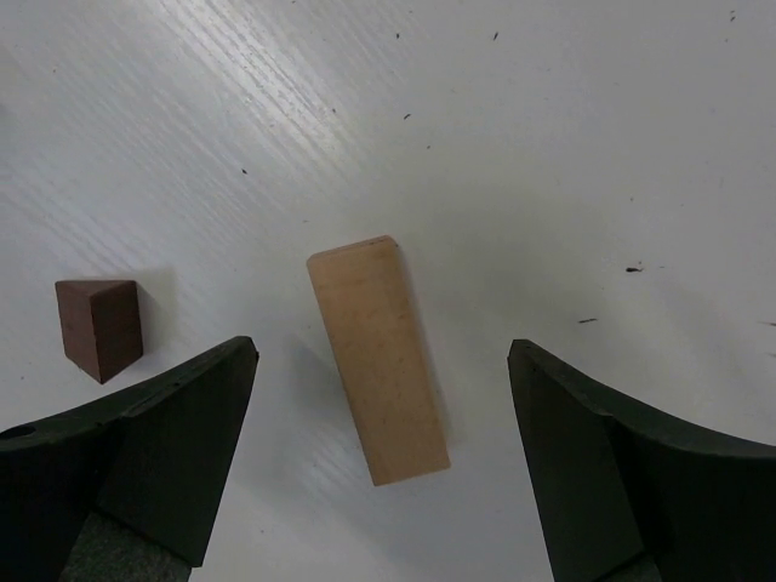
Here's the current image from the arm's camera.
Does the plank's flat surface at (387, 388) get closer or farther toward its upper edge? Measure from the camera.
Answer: Closer.
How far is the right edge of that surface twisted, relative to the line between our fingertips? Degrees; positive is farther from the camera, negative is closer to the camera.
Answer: 3
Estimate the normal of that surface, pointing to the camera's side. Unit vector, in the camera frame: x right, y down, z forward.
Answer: x=0.02, y=0.20, z=-0.98
